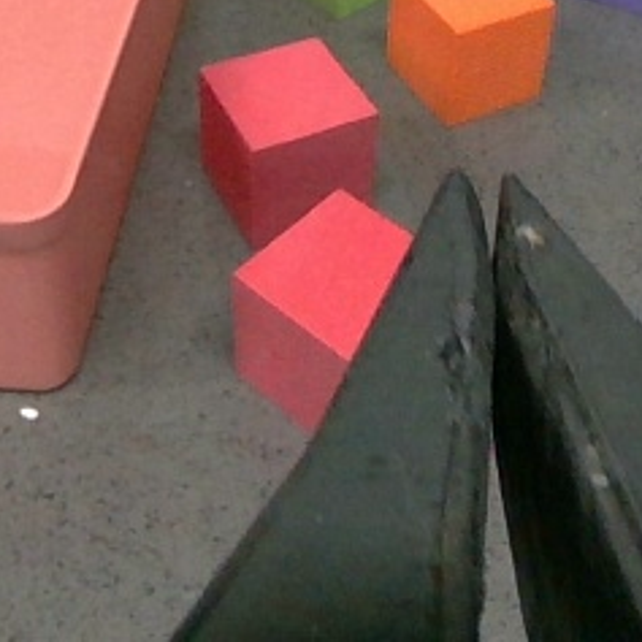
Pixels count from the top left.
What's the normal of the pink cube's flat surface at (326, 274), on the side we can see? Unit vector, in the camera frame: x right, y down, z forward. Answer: x=0.03, y=-0.63, z=-0.77
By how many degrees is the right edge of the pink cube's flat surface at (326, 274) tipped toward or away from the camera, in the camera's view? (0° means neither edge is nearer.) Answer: Away by 3 deg.
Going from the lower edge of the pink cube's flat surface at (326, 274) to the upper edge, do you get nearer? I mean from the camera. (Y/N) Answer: N
